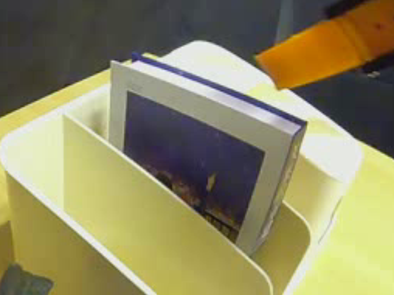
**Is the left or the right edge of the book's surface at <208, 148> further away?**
Left.

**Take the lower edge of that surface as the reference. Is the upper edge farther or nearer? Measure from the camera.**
Nearer.

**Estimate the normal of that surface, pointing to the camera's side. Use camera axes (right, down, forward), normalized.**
x=-0.53, y=0.38, z=-0.76

